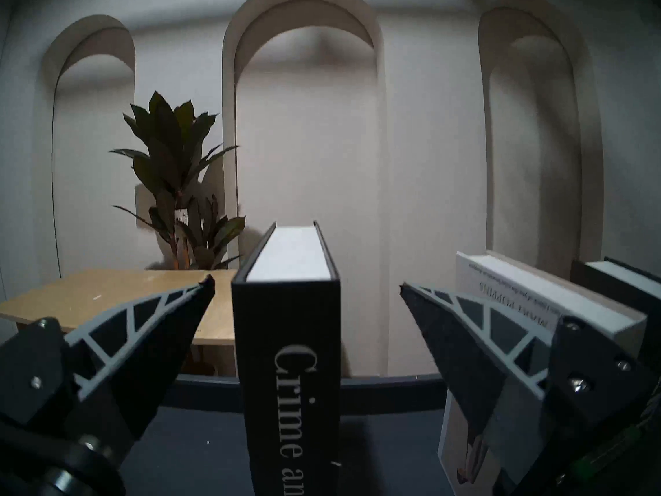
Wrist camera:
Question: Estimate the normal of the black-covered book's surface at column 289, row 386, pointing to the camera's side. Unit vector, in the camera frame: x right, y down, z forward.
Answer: x=0.12, y=0.23, z=-0.97

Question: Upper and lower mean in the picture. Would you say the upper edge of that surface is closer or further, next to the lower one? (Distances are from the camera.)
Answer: closer

